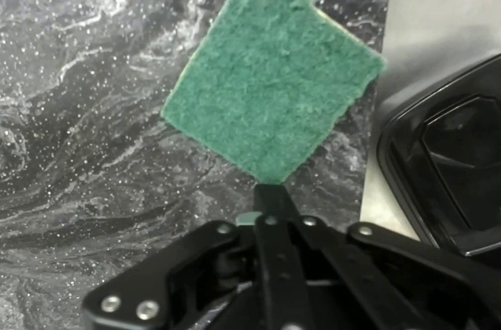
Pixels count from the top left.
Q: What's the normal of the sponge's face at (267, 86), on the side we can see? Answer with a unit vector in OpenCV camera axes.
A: [-0.04, 0.41, -0.91]
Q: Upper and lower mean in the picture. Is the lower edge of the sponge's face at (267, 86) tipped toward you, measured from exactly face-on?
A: no
